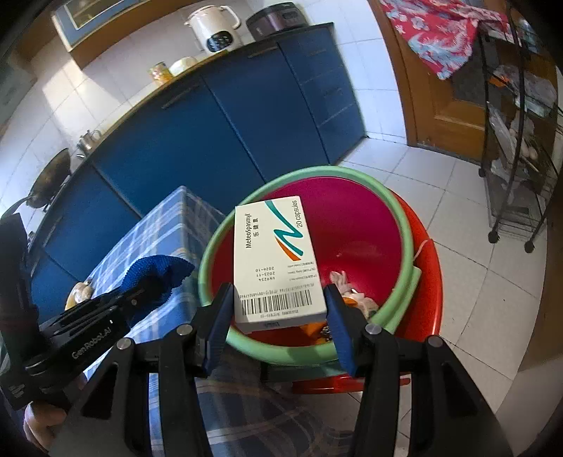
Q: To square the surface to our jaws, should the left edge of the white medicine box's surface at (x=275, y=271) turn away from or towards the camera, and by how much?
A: turn it towards the camera by 7 degrees
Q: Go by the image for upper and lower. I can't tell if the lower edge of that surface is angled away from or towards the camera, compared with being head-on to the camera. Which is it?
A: towards the camera
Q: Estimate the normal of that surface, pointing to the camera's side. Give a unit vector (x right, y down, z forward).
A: (-0.11, -0.62, -0.78)
